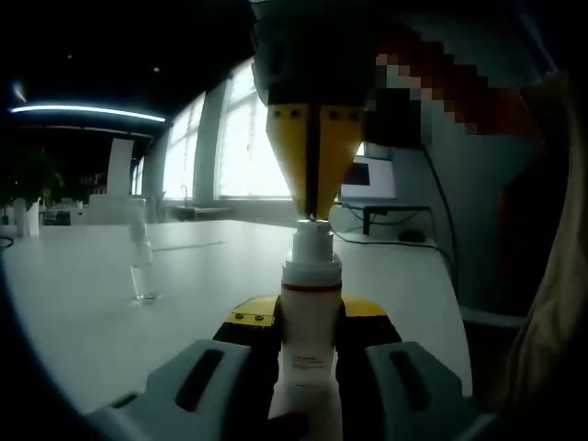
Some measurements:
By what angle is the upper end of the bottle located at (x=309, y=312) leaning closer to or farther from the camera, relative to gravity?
3 deg farther
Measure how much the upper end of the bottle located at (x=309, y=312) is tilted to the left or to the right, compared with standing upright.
0 deg
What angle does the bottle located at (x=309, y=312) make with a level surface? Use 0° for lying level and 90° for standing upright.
87 deg
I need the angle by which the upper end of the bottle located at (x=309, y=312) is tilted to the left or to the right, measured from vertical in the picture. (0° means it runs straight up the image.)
3 deg right
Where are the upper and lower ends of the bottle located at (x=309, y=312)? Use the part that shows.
(x=313, y=220) and (x=303, y=402)
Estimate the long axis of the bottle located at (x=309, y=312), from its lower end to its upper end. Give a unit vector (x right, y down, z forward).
x=0.03, y=-1.00, z=-0.05
